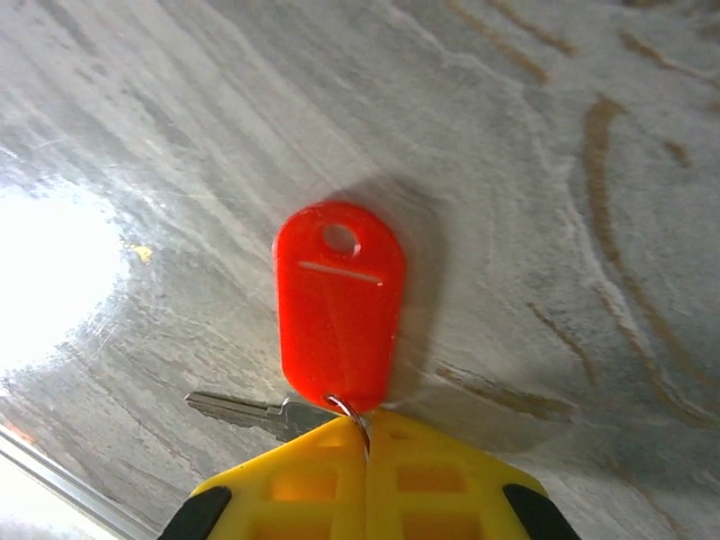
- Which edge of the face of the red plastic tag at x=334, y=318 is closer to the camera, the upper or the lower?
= upper
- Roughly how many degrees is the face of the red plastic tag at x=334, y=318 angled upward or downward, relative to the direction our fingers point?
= 6 degrees down
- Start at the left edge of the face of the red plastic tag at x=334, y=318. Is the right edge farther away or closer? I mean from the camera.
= closer
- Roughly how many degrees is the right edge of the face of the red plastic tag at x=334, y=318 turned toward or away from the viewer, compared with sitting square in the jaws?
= 17 degrees toward
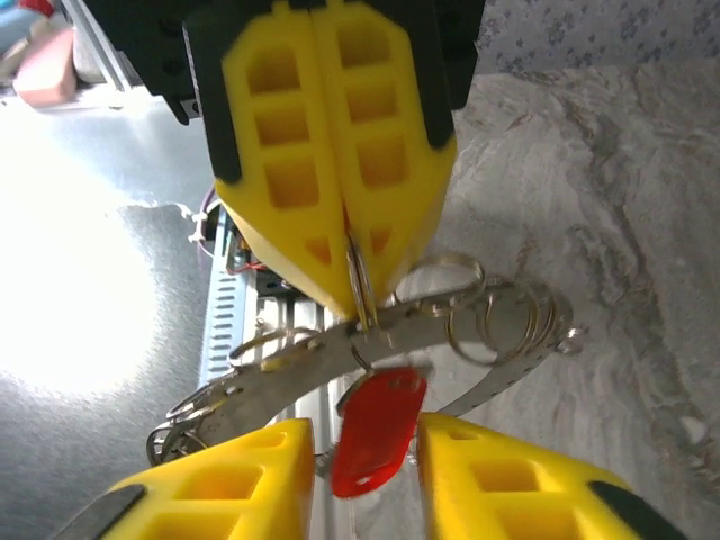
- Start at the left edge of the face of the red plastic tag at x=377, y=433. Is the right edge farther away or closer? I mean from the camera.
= farther away
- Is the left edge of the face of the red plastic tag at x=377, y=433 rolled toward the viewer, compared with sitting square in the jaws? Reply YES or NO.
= YES
